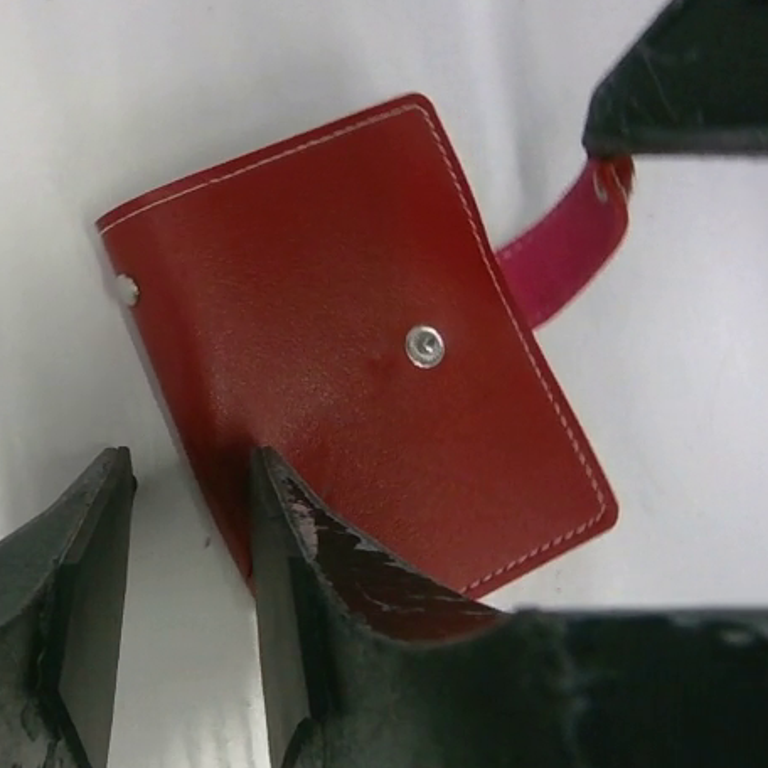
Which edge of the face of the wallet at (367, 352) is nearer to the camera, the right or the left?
Left.
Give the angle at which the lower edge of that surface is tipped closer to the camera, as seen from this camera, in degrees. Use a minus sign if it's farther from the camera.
5
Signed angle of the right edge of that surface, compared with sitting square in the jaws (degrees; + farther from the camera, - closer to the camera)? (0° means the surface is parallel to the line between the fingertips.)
7
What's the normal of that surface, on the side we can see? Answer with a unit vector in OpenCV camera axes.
[0.37, -0.04, -0.93]
